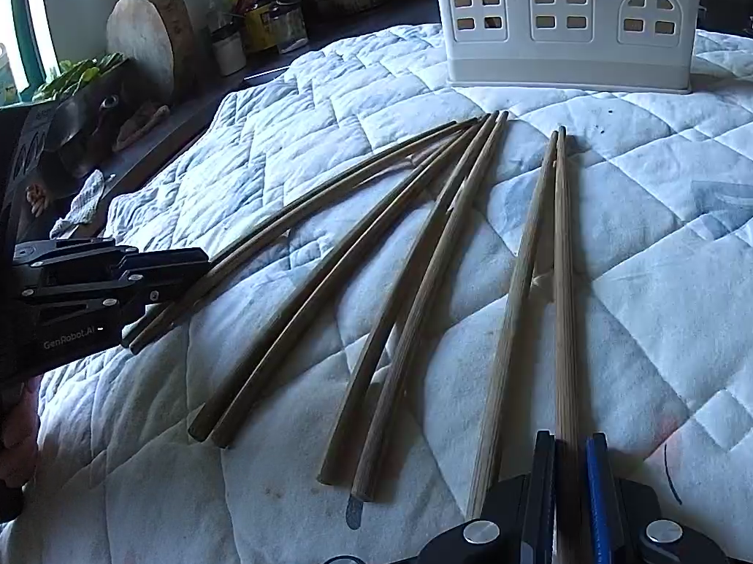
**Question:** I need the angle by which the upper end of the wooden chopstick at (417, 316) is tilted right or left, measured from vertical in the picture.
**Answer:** 20° right

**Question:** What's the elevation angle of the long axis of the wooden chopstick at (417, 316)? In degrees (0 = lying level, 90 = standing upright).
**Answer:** 0°

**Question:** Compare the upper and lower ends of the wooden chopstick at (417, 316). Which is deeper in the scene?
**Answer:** upper

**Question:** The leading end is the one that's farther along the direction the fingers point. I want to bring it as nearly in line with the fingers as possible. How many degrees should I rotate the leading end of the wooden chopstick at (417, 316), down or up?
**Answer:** turn it 38° down

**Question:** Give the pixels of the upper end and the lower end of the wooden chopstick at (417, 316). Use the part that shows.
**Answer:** (507, 112) and (351, 528)

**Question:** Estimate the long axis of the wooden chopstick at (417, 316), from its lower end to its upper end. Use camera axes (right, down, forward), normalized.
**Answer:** x=0.35, y=-0.72, z=0.60

